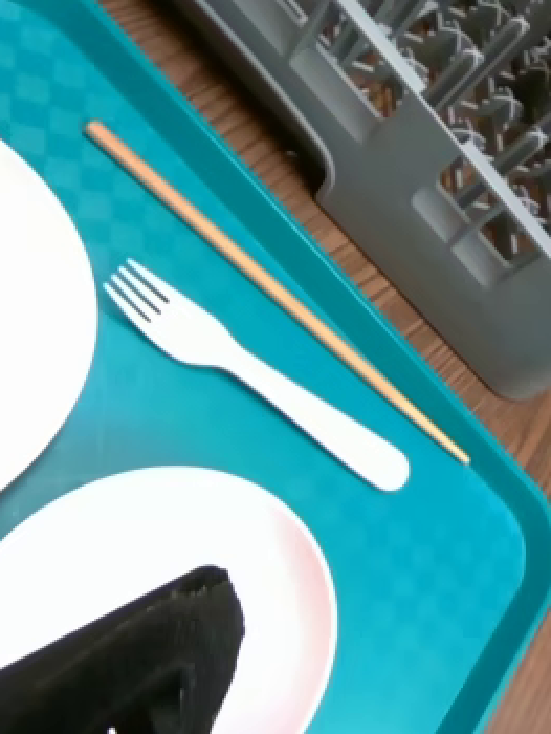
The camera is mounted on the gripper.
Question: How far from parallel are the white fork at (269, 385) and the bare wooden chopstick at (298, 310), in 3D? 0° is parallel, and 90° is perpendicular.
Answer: 6°.

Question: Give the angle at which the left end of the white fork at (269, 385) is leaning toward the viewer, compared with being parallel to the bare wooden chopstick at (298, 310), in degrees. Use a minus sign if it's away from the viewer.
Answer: 2

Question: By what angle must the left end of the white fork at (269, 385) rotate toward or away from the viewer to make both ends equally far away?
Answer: Turn it 6° away from the viewer.

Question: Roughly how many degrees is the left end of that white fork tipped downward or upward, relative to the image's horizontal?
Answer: 34° up.

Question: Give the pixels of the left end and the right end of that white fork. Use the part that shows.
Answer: (111, 277) and (407, 479)

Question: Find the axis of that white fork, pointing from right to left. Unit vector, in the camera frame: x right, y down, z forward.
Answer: [-0.80, -0.60, -0.09]

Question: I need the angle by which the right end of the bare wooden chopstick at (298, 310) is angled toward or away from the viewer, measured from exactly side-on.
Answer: 2° away.

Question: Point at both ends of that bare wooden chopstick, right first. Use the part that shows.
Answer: (468, 462) and (89, 124)

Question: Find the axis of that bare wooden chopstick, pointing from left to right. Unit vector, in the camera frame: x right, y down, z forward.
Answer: [0.74, 0.67, 0.06]

